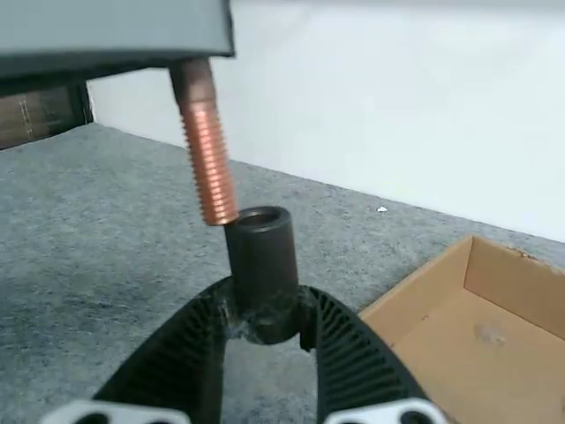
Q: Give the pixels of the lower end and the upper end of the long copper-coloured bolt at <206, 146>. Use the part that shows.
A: <224, 224> and <186, 61>
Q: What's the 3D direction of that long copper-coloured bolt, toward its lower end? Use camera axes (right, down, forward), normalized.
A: [0.22, 0.98, 0.05]
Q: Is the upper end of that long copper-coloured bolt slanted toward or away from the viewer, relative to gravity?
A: away from the viewer
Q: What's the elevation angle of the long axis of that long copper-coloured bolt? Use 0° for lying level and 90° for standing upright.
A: 62°
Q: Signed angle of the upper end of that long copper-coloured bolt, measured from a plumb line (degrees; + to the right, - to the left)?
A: -8
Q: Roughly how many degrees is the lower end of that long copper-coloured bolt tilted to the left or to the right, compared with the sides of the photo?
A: to the right by 13°
